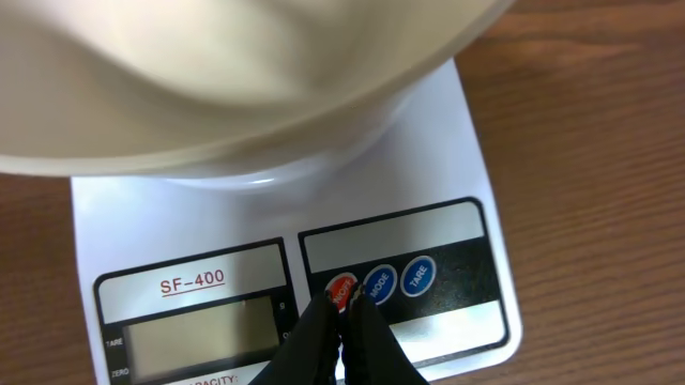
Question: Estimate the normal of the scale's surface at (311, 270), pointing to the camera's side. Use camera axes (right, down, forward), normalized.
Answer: (0.03, -0.08, -1.00)

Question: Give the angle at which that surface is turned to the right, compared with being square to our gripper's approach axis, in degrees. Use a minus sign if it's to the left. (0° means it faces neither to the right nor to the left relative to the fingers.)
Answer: 2

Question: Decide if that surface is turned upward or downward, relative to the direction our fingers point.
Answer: Upward.

